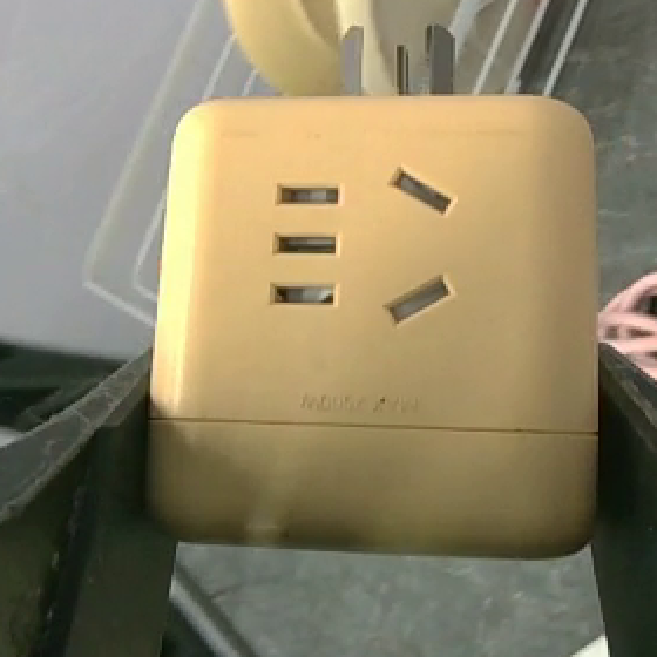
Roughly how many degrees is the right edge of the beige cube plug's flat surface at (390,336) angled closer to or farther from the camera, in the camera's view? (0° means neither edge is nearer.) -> Closer by 2°.
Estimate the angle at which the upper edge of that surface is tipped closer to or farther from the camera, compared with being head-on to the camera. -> Farther by 4°.
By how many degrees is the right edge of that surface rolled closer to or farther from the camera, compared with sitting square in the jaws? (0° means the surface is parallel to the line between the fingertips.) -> Closer by 2°.
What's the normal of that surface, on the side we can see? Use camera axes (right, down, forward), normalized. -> x=-0.11, y=-0.08, z=-0.99
